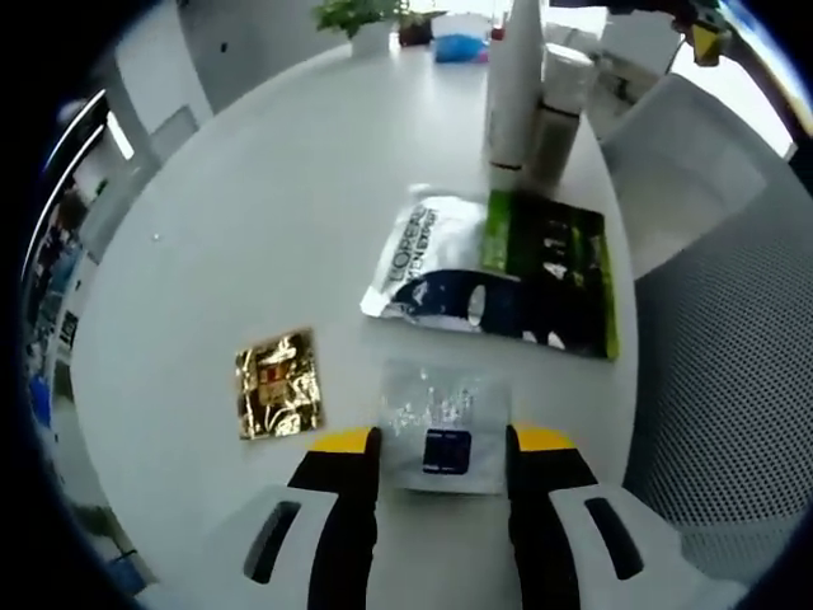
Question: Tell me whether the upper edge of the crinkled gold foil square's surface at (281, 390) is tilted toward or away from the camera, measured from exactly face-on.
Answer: away from the camera

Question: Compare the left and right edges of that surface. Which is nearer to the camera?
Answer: the right edge

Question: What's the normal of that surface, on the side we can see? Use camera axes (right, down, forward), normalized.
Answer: x=-0.14, y=-0.44, z=-0.89

